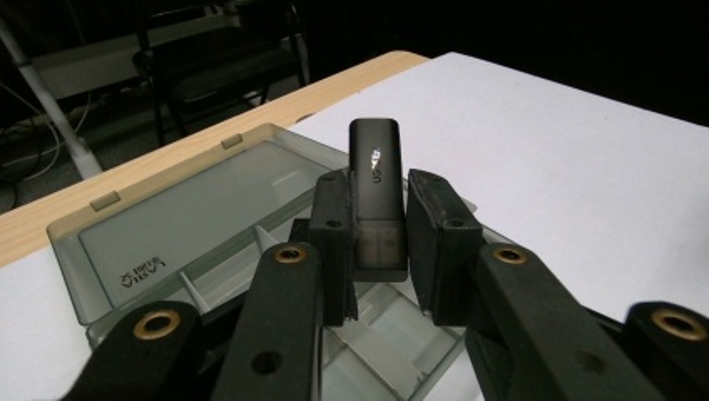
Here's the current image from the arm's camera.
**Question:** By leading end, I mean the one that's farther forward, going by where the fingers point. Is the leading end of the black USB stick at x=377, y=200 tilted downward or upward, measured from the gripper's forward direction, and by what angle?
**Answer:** 46° upward

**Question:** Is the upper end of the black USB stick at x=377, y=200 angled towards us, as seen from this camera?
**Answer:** no

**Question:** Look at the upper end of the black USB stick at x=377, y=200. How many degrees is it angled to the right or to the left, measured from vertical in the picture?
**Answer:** 3° to the left

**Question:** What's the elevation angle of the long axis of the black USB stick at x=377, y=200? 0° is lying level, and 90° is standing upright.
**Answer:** 20°

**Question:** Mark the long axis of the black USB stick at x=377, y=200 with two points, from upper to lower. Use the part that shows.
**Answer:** x=373, y=118 and x=381, y=282

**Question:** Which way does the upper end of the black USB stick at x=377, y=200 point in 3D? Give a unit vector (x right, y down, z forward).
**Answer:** [-0.02, -0.89, 0.45]

